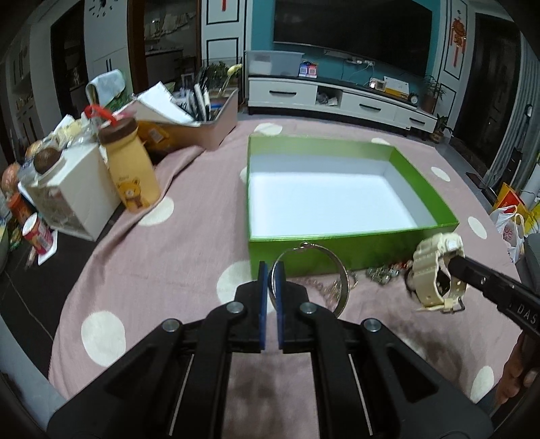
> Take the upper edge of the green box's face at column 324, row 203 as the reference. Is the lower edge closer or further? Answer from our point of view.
Closer
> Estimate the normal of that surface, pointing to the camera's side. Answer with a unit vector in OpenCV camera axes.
(0.04, -0.68, -0.74)
